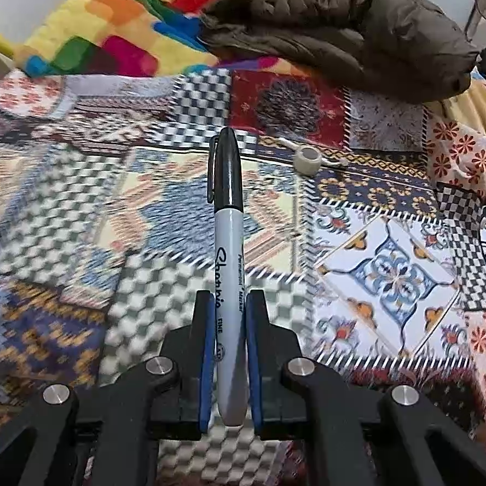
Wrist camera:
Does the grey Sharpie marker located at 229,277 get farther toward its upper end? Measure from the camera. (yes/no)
yes
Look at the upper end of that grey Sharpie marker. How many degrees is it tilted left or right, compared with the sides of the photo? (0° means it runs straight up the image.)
2 degrees left
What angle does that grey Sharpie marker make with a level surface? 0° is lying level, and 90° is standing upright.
7 degrees
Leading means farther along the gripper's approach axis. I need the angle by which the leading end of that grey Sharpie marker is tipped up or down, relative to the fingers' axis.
43 degrees up
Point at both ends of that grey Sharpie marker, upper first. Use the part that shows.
224,127 and 234,426
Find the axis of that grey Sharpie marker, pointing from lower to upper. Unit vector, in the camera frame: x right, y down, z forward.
(-0.05, -0.89, 0.46)
